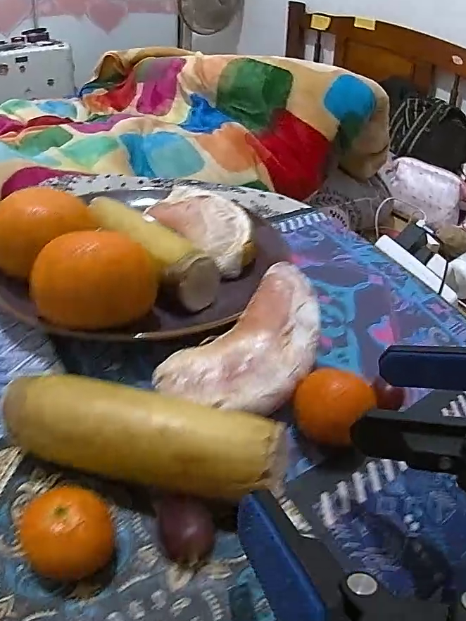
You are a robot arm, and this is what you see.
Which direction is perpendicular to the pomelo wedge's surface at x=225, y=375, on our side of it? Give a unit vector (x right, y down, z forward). [0.05, -0.69, -0.72]
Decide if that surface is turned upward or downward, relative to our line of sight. up
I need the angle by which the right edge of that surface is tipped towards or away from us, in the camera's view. 4° away
